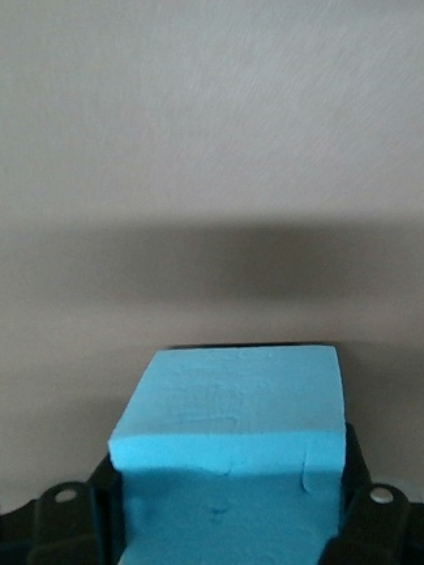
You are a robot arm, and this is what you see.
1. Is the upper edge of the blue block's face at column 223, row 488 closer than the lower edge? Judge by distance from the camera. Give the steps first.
Normal (right, down, forward): (-0.14, 0.17, -0.98)
Result: Yes.
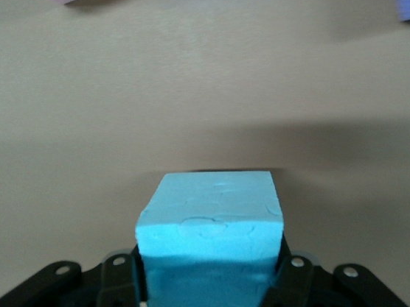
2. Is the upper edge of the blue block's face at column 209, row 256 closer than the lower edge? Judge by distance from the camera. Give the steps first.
Normal (right, down, forward): (-0.07, 0.37, -0.93)
Result: Yes.
